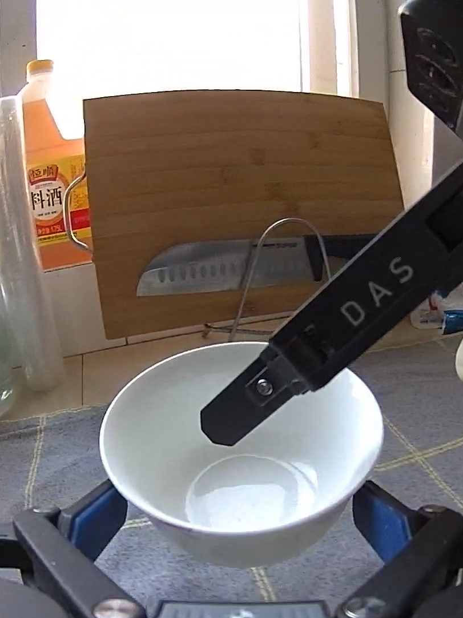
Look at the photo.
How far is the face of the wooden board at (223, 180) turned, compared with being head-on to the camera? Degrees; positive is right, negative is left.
14
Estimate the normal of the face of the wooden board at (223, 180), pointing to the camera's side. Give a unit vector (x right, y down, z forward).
x=0.25, y=-0.03, z=-0.97
